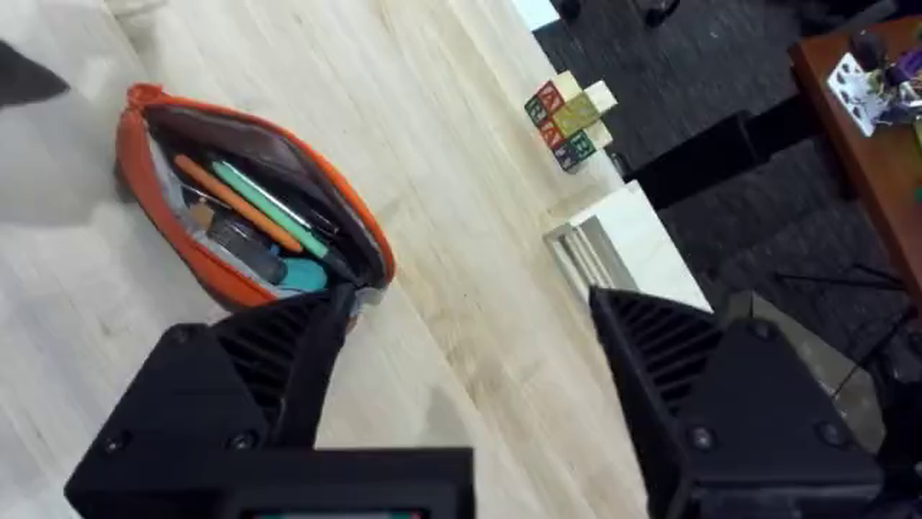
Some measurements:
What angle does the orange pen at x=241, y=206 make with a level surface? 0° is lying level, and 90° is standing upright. 0 degrees
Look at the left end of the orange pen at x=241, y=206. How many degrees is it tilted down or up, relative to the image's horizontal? up by 37 degrees
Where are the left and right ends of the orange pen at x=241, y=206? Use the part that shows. x=176, y=156 and x=300, y=251
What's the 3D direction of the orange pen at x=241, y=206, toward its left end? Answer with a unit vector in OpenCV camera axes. (-0.76, -0.62, -0.18)
